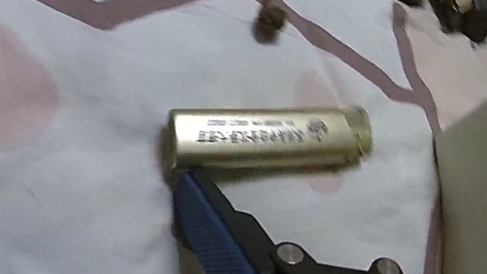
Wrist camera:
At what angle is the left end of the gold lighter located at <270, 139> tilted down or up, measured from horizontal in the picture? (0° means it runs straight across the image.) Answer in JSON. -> {"direction": "down", "degrees": 1}
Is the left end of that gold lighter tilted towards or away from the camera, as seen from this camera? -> Towards
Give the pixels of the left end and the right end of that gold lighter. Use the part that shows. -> <165, 139> and <371, 136>
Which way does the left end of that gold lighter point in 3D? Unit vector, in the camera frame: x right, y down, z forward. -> x=-0.89, y=-0.01, z=-0.46
